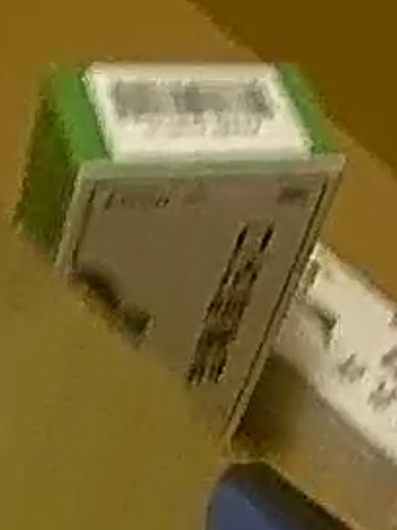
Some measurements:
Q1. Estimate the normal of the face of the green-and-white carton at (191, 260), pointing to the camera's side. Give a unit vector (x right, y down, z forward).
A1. x=0.31, y=0.71, z=-0.64

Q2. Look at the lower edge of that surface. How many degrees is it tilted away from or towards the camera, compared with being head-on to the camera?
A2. 48° away

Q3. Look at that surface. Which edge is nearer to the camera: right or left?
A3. left

